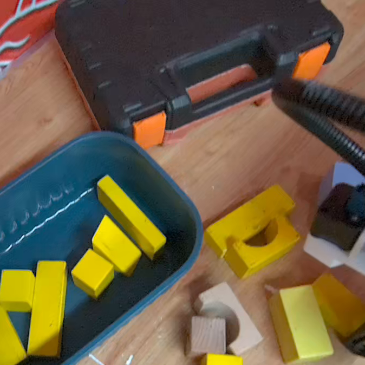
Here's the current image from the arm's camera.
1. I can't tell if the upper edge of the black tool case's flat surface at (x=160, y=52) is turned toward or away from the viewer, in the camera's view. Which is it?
away
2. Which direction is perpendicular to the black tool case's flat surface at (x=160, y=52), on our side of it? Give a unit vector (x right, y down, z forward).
[0.12, -0.57, -0.81]
